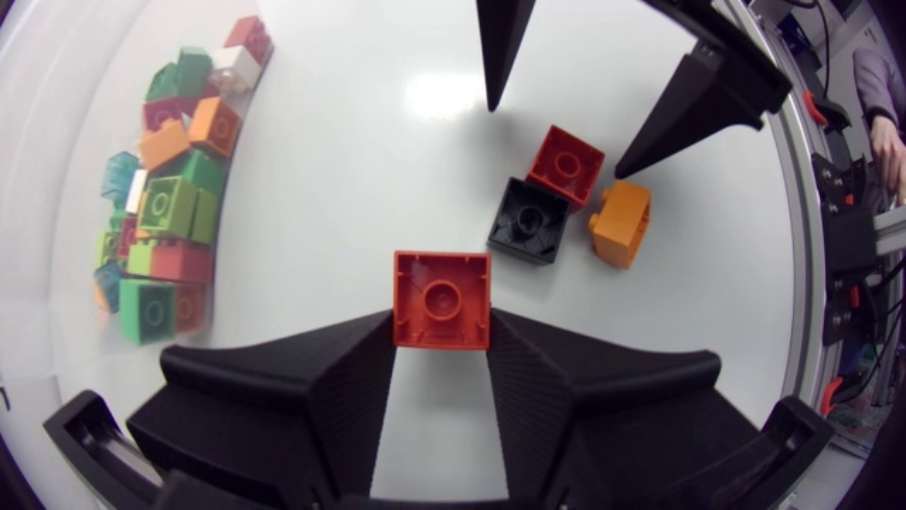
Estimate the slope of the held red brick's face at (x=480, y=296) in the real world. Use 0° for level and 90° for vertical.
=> 1 deg
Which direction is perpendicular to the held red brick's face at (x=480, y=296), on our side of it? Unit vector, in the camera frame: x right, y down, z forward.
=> (-0.03, -0.13, -0.99)
